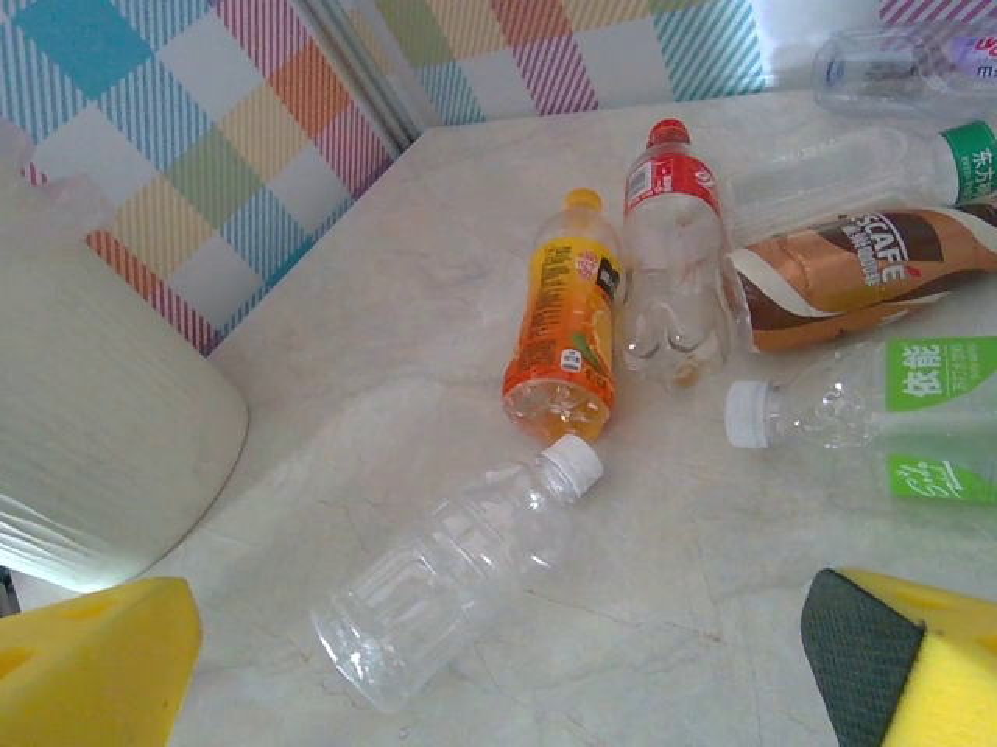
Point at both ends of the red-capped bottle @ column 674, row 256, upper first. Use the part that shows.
column 664, row 120 and column 683, row 385
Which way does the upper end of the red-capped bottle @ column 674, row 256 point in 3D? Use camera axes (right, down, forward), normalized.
[0.11, -0.82, 0.56]
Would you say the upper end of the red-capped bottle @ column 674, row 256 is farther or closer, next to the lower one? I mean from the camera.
Farther.
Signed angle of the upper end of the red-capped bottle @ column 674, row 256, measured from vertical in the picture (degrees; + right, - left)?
-4
